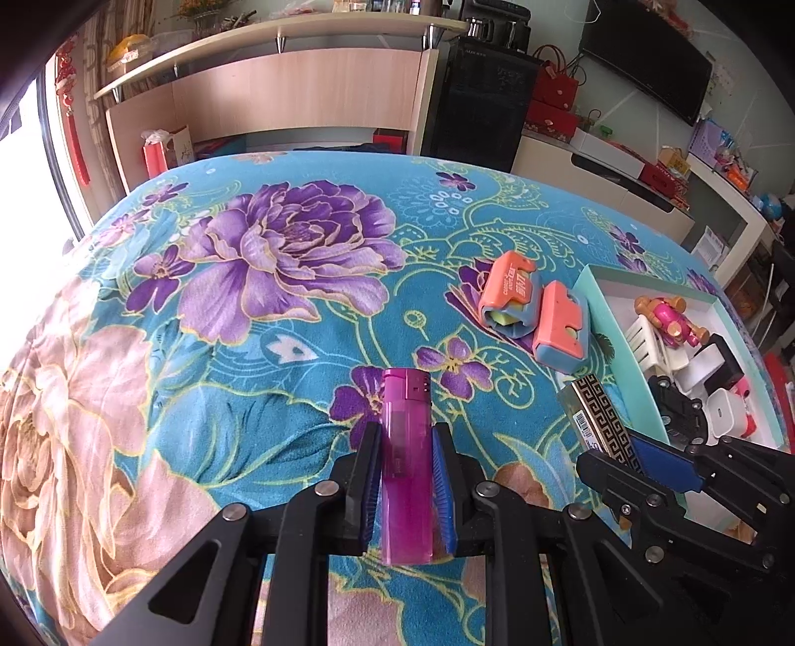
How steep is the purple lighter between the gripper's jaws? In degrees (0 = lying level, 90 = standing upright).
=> 13°
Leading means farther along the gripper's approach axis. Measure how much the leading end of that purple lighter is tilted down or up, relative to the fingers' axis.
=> up by 53°
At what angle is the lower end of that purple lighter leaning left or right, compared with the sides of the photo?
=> 0°
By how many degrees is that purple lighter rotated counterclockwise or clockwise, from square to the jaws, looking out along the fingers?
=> 0°
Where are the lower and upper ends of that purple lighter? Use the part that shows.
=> (407,565) and (406,367)
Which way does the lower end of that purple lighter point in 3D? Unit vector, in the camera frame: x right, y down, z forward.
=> x=0.00, y=0.89, z=-0.46
